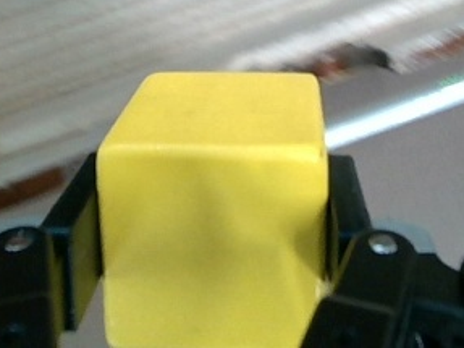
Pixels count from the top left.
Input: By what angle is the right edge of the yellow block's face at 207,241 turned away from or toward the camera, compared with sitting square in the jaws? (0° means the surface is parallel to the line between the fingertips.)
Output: 3 degrees toward
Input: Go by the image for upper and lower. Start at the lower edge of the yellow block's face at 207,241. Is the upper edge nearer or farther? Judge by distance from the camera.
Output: nearer
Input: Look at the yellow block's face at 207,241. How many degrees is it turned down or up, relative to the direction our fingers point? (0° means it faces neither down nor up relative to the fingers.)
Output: 1 degree up
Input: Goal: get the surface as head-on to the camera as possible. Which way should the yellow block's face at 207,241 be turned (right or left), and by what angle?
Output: turn it 8 degrees right
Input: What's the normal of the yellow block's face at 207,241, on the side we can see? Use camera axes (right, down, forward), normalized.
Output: (-0.08, 0.42, -0.90)
